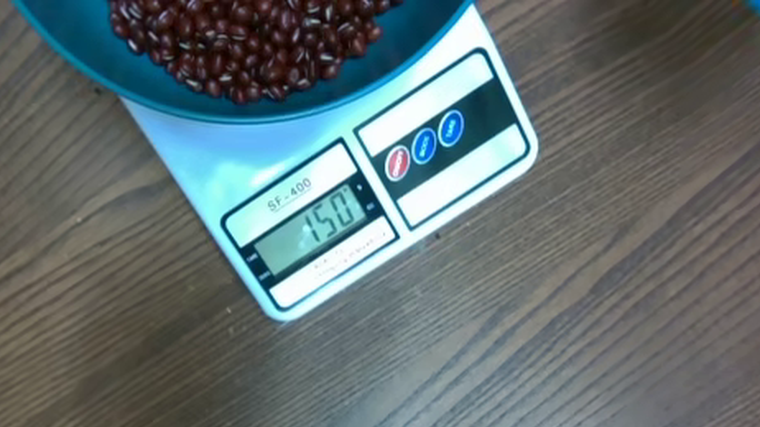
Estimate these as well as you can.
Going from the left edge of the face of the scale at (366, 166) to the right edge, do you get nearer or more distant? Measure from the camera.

More distant

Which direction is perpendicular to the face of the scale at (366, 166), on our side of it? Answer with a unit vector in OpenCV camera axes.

x=0.29, y=0.12, z=-0.95

